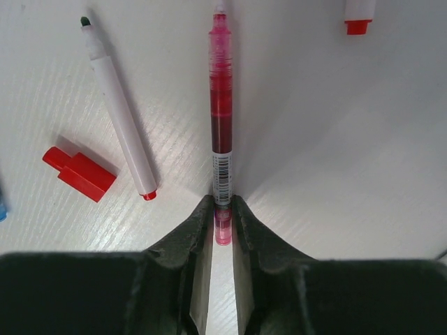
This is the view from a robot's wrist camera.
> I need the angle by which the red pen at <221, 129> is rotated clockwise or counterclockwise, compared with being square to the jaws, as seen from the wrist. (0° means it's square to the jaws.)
1 degree counterclockwise
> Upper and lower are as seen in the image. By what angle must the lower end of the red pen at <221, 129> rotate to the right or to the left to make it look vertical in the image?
Turn it 1 degree to the left
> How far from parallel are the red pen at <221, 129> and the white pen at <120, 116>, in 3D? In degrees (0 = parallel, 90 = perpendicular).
11 degrees
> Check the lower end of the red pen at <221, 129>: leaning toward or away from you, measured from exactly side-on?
Away from me
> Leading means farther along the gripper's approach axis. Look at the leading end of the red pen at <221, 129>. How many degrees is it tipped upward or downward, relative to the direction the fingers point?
67 degrees upward
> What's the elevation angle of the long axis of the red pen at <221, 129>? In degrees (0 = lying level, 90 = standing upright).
1 degree
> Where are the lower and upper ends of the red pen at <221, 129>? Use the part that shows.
<223, 244> and <220, 0>
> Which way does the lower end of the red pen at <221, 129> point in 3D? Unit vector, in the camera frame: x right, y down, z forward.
[0.01, 0.88, 0.47]
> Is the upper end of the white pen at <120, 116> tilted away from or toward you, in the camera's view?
Toward me
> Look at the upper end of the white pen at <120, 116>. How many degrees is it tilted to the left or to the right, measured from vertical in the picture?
20 degrees to the left
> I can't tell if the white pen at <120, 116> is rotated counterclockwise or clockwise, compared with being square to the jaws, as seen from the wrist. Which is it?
Counterclockwise
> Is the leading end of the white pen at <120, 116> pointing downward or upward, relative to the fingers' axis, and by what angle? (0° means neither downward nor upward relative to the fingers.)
66 degrees upward
